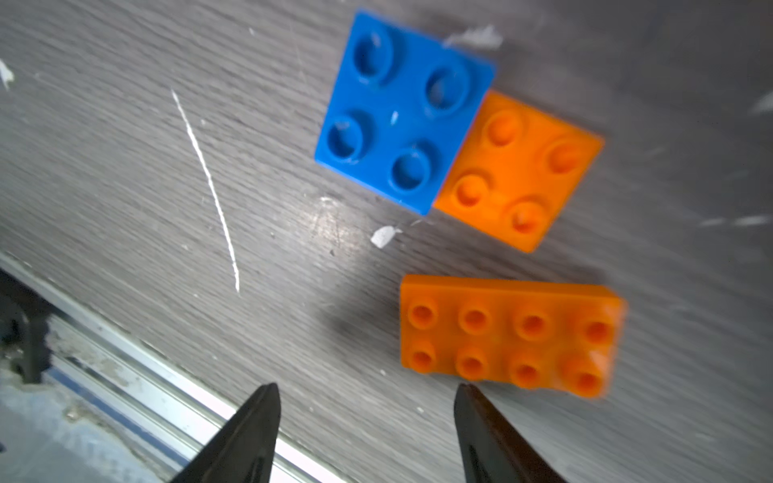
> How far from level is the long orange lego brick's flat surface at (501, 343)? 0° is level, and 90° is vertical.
5°
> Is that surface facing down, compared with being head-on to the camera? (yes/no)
yes
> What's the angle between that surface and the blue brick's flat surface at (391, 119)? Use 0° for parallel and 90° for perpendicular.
5°
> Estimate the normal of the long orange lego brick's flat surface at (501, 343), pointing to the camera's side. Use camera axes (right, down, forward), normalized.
x=-0.20, y=0.20, z=-0.96
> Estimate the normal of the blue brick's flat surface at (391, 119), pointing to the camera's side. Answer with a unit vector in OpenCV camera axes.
x=-0.13, y=0.25, z=-0.96
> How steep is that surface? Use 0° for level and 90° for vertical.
6°
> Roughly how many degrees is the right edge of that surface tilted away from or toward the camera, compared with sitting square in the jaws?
toward the camera by 9°
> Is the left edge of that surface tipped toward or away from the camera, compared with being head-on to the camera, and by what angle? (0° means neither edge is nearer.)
away from the camera by 6°
